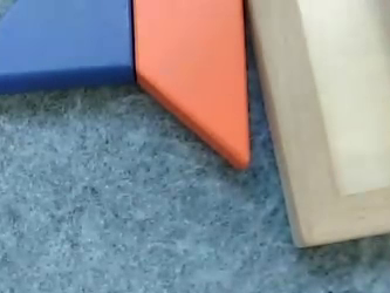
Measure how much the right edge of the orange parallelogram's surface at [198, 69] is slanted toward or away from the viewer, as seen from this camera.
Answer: Away by 3 degrees.
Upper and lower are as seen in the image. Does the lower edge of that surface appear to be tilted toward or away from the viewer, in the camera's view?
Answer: Toward.
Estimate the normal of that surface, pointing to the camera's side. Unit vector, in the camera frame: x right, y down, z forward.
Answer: (0.06, -0.29, -0.96)
